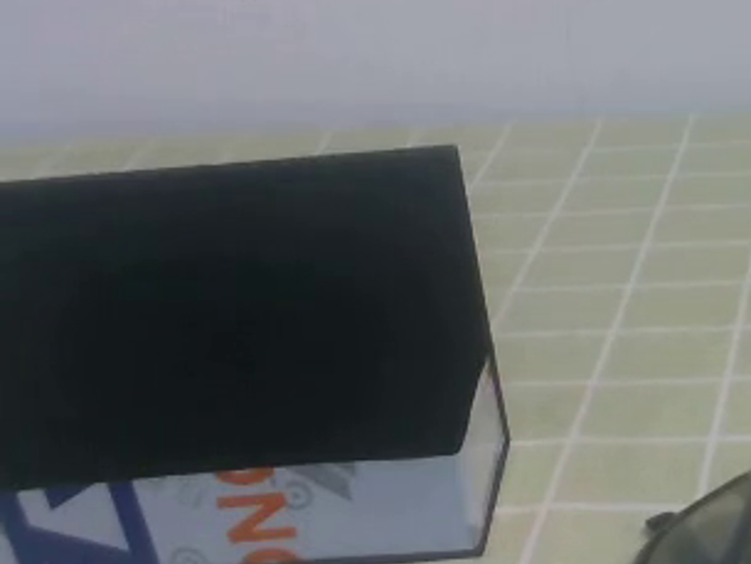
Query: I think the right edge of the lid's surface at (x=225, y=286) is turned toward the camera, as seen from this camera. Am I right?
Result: Yes.
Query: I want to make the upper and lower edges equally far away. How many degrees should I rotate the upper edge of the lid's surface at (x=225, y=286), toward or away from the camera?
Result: Turn it 7° away from the camera.
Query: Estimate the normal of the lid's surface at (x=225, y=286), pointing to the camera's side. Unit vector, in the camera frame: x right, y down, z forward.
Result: (-0.21, 0.11, -0.97)
